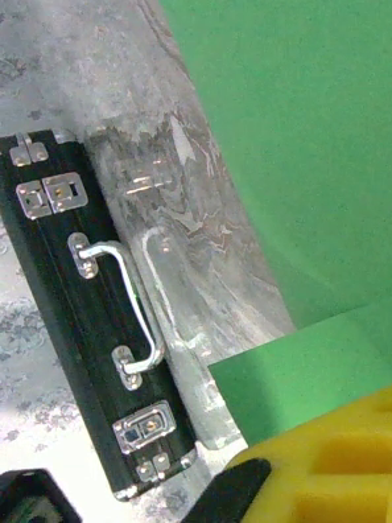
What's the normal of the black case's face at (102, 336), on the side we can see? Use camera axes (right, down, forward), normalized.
(0.13, 0.00, -0.99)
